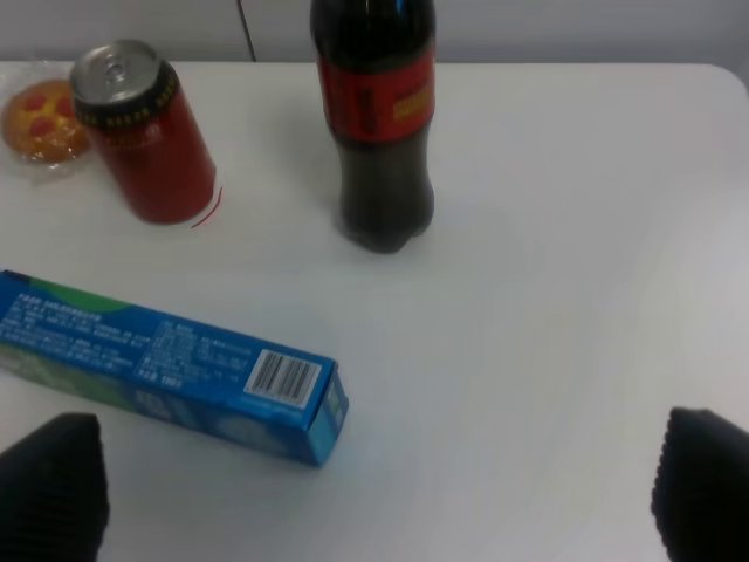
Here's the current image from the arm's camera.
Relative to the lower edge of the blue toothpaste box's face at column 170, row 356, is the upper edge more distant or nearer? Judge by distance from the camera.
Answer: More distant
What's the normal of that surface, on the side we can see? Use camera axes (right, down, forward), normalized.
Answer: x=-0.07, y=-0.52, z=-0.85
